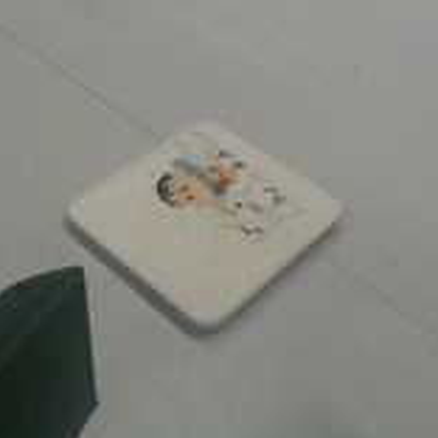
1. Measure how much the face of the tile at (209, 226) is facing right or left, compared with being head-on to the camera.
2° left
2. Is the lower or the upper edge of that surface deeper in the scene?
upper
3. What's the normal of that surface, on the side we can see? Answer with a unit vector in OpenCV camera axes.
x=-0.01, y=-0.63, z=-0.77
